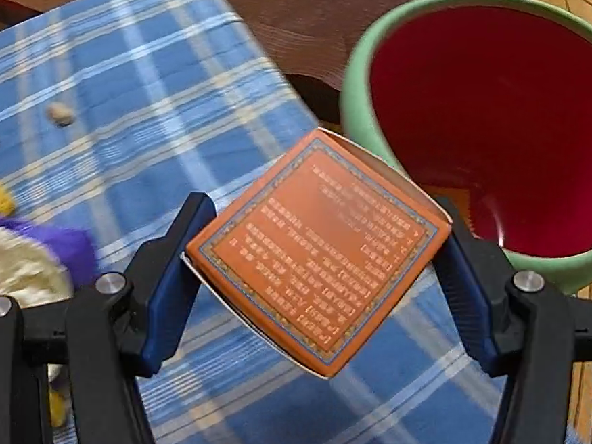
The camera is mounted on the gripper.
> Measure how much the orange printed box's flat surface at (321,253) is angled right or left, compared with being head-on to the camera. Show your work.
Normal (right, down, forward): (0.03, -0.29, -0.96)
Result: 5 degrees right
